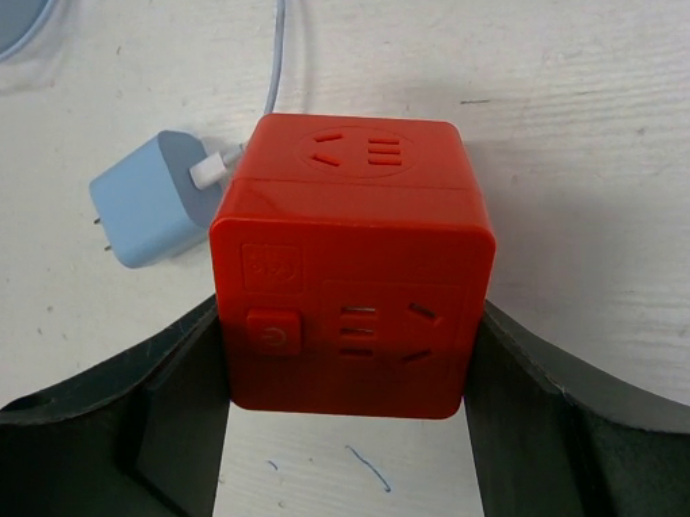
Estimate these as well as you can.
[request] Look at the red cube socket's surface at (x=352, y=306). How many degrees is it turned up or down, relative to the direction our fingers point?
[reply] up by 19 deg
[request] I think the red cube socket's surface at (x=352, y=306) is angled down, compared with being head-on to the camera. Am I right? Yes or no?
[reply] yes
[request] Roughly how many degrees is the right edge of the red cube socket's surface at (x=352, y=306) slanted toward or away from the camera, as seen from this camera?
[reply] toward by 2 deg
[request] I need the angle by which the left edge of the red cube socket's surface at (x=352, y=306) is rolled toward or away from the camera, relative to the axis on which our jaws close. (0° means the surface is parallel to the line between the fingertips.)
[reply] away by 2 deg
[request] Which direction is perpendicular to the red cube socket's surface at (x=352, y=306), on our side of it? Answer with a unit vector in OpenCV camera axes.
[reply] x=-0.05, y=0.54, z=-0.84
